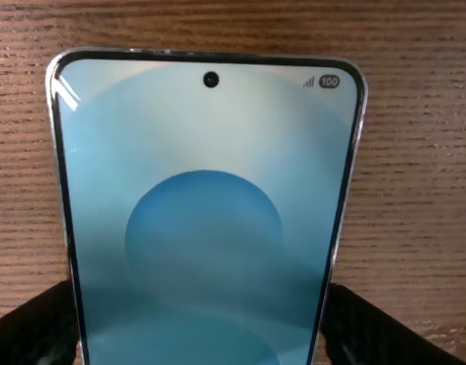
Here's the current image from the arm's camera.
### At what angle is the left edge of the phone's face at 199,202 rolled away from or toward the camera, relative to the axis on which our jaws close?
3 degrees toward

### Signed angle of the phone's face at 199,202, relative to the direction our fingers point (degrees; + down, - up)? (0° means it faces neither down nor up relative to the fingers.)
-9

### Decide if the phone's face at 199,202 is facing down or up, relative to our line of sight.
down

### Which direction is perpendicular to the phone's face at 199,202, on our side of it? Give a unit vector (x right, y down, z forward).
(0.13, 0.30, -0.95)

